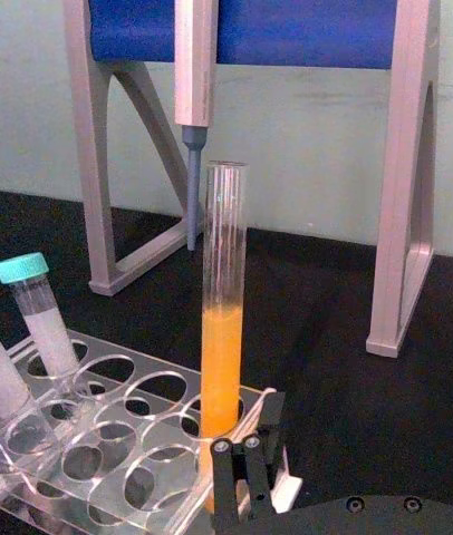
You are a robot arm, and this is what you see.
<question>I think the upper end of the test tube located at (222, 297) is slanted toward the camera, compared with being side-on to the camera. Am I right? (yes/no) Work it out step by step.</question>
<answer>Ends: upper (227, 162); lower (219, 437)
Axis, lower to upper (right, down, forward): x=0.03, y=-0.96, z=-0.27
Result: Yes</answer>
